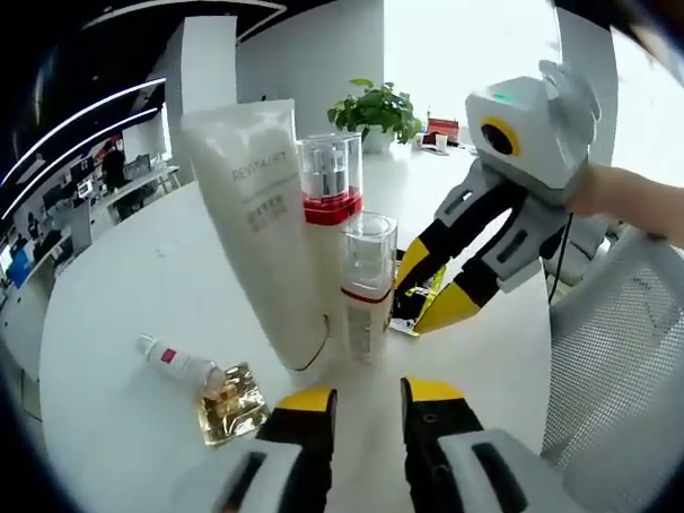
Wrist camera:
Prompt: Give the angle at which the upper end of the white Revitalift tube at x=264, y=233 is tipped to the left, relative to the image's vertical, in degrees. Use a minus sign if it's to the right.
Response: 15

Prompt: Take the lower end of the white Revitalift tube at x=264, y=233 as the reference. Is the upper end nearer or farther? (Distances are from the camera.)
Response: nearer

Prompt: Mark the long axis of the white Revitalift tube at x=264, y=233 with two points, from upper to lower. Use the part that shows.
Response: x=239, y=97 and x=312, y=365

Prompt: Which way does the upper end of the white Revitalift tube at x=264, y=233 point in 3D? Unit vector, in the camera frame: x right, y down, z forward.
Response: [-0.11, -0.84, -0.52]

